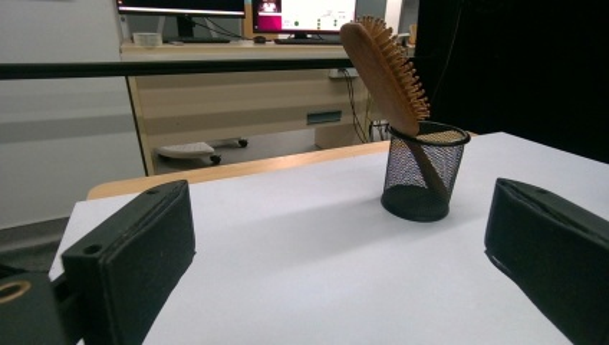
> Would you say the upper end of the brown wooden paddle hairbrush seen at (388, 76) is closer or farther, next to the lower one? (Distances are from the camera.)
closer
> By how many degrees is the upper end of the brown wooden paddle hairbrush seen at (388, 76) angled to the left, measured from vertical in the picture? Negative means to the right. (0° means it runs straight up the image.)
27
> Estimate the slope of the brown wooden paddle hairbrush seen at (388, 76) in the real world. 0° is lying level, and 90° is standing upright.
55 deg
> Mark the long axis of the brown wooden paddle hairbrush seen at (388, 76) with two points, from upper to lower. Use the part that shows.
(357, 16) and (417, 134)
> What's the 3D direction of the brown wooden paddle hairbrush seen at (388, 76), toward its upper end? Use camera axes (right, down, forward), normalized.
(-0.54, -0.75, -0.38)
